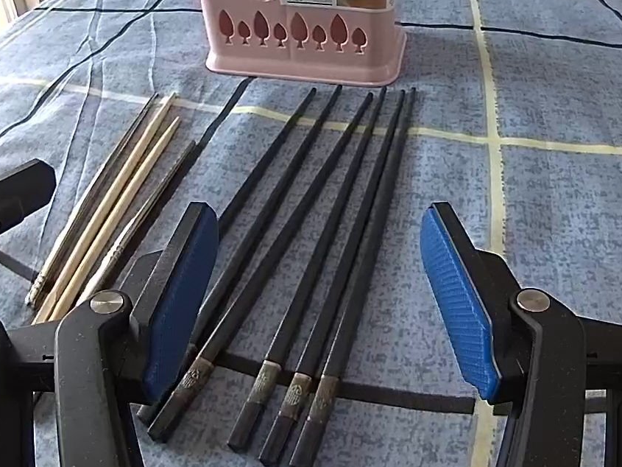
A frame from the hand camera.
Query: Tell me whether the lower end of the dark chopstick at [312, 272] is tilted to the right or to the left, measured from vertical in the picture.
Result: Left.
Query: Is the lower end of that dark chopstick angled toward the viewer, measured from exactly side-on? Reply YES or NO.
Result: YES
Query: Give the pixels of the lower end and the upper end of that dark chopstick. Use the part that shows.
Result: [233, 450] and [384, 87]
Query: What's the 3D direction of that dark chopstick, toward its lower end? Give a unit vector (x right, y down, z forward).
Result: x=-0.32, y=0.74, z=-0.59
